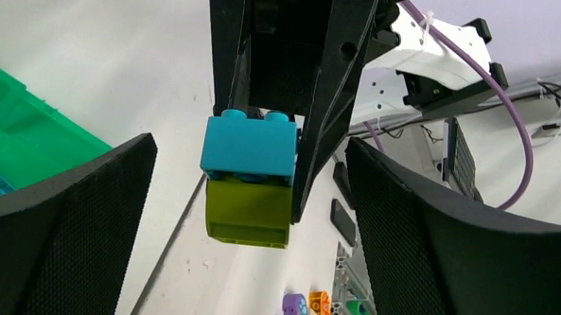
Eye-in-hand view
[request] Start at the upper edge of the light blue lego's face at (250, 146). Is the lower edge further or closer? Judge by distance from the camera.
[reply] Closer.
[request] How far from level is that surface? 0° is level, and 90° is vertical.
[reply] 60°.
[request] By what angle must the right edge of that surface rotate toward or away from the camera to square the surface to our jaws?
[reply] Turn it 3° away from the camera.
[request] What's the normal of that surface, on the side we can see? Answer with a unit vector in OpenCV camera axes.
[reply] (-0.01, -0.29, -0.96)
